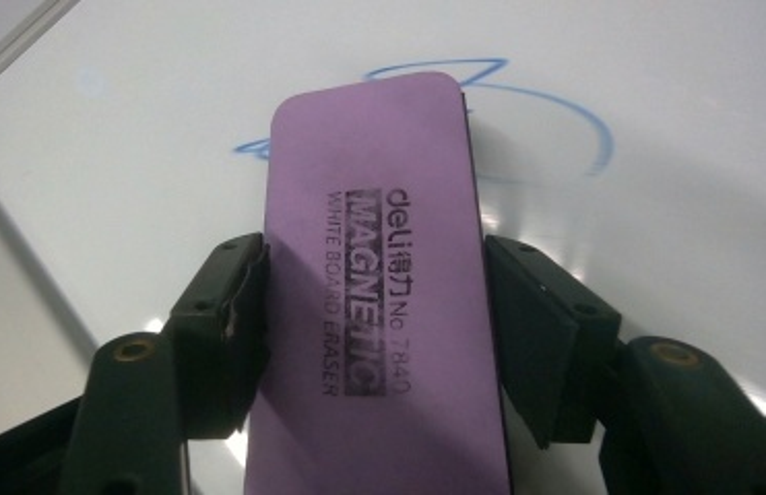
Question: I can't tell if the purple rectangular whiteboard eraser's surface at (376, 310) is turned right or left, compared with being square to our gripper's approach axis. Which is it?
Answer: left

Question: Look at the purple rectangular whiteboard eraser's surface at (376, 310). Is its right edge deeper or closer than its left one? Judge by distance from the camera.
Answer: closer

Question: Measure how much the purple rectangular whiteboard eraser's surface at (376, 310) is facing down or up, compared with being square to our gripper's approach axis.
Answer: 37 degrees up

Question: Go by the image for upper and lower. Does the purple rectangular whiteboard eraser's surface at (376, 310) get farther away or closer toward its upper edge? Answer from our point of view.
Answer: farther away

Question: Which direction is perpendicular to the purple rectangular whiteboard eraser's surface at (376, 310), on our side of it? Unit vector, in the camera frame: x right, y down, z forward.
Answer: x=-0.14, y=-0.31, z=-0.94

